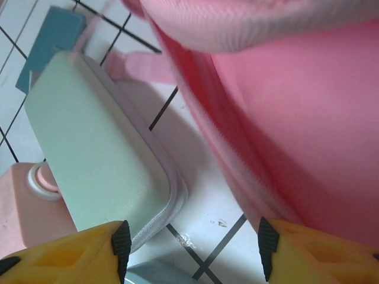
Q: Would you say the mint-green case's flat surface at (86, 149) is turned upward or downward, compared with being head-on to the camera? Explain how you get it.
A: Normal (right, down, forward): x=-0.46, y=-0.18, z=-0.87
Result: upward
